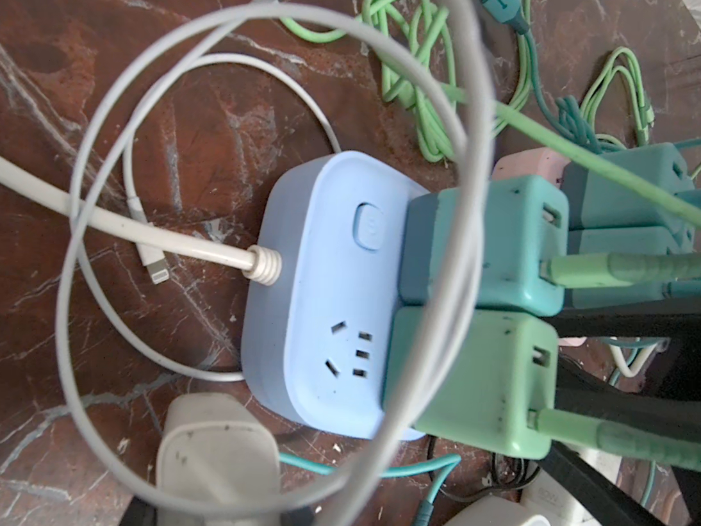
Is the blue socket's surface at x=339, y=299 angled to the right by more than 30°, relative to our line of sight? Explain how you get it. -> Normal (right, down, forward): x=0.72, y=-0.04, z=-0.70
Result: Yes.
